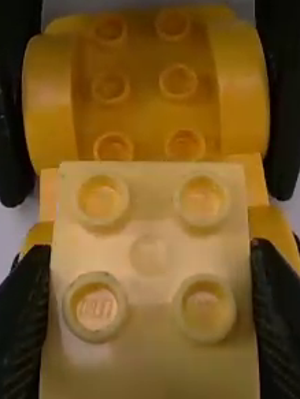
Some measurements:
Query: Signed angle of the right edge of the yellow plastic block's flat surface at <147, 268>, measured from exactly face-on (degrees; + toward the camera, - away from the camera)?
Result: 1
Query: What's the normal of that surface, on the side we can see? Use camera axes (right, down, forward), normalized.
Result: x=-0.02, y=-0.23, z=-0.97
